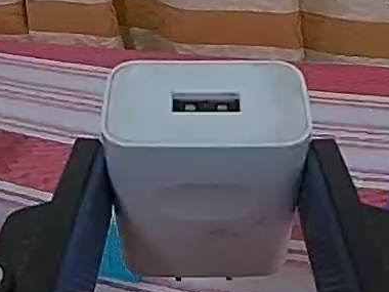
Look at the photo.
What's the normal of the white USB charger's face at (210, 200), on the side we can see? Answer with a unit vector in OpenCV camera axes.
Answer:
[-0.01, 0.65, -0.76]
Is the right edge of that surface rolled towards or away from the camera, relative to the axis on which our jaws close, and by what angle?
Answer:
0 degrees
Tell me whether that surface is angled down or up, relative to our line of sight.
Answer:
down
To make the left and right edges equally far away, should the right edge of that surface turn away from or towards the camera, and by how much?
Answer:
turn it towards the camera by 1 degree
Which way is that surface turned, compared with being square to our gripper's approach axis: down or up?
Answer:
down
